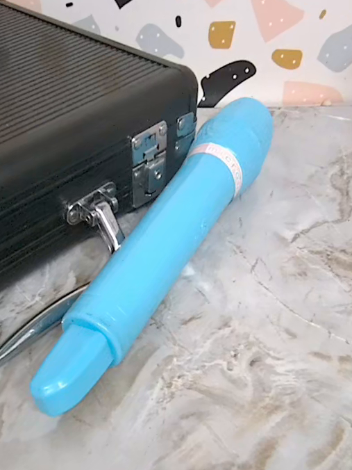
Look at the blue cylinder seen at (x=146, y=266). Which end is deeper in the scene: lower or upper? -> The upper end
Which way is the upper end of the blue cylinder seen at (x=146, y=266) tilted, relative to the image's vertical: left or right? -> Right
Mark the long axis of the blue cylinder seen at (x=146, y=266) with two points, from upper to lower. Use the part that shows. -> (x=265, y=106) and (x=40, y=410)
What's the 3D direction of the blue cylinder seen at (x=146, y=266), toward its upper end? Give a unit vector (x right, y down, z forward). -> [0.46, -0.57, 0.68]
